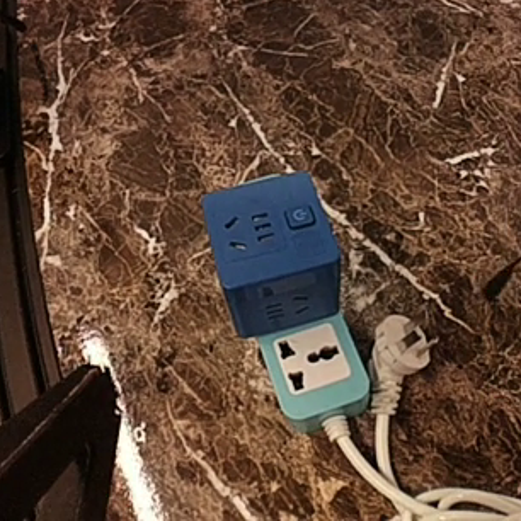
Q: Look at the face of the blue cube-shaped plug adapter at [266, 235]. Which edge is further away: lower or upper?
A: upper
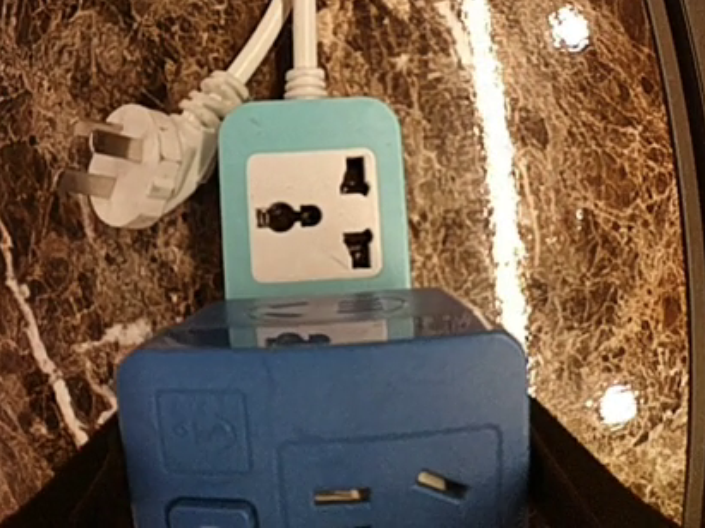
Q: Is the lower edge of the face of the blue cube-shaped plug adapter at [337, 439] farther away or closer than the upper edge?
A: farther away
